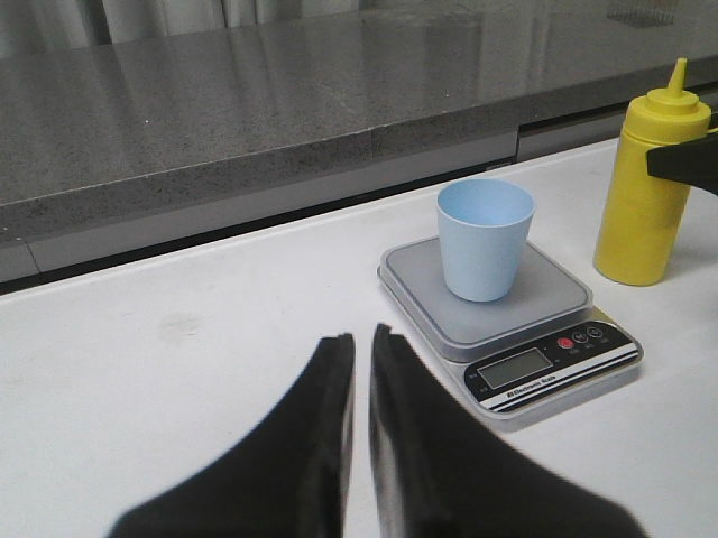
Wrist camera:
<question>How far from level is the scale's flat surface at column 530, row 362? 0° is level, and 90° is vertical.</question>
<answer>6 degrees</answer>
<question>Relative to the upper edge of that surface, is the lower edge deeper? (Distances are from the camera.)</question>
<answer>no</answer>
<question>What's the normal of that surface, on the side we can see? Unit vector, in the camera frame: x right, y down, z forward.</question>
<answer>x=-0.02, y=-0.74, z=-0.68</answer>
